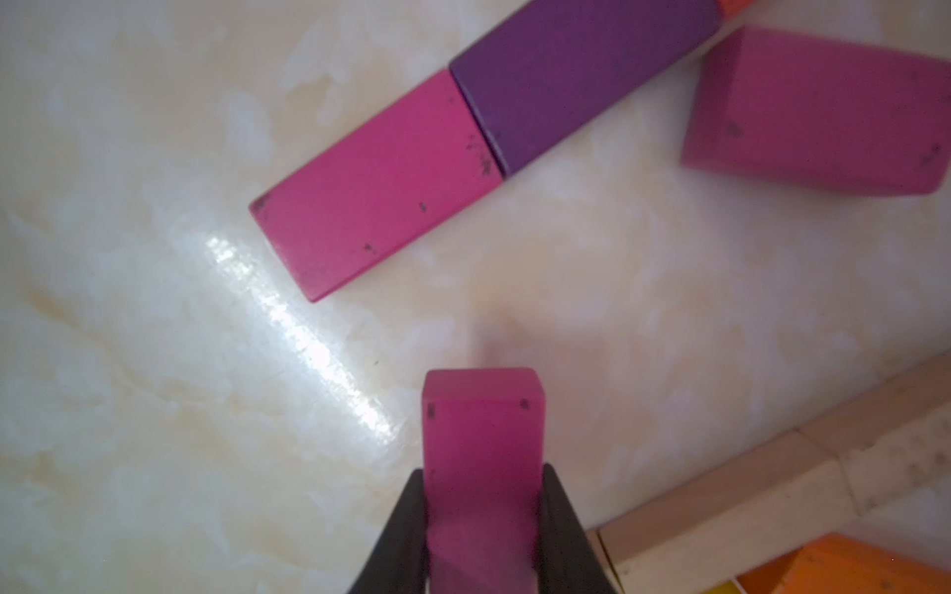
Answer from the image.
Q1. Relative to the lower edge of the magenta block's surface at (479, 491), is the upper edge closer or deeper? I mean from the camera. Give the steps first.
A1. Normal (right, down, forward): (0.06, 0.16, -0.99)
Result: Closer.

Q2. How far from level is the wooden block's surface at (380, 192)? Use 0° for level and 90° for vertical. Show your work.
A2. Normal (right, down, forward): (0.02, 0.20, -0.98)
Up: (0.02, 0.21, -0.98)
Result: 1 degree.

